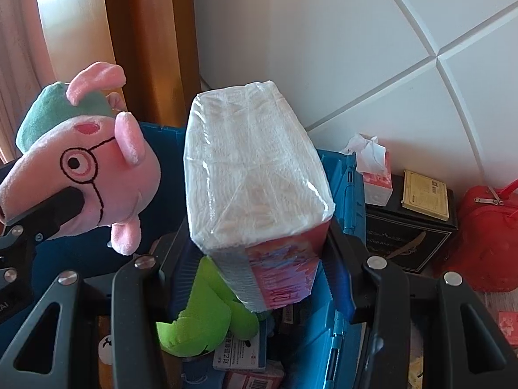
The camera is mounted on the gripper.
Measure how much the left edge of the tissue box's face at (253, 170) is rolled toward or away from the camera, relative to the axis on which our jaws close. 6 degrees away
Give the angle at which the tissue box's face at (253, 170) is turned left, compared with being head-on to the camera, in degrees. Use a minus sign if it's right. 8
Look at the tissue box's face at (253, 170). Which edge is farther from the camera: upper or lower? upper
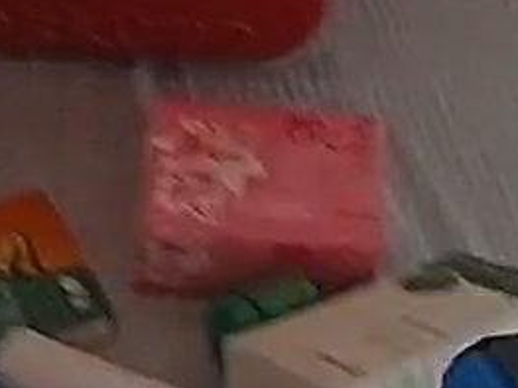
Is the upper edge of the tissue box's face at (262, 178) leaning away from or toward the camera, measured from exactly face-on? away
